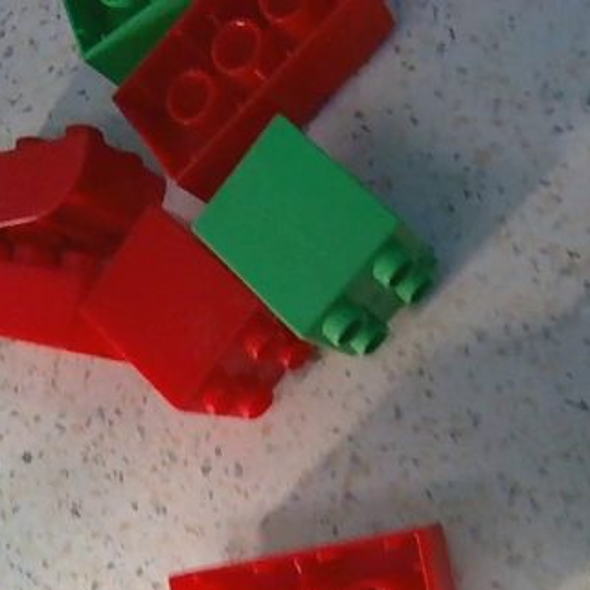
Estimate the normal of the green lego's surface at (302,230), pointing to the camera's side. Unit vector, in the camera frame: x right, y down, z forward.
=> x=-0.41, y=-0.22, z=-0.88
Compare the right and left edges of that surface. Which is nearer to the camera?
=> the right edge
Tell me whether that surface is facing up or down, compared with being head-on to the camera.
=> up
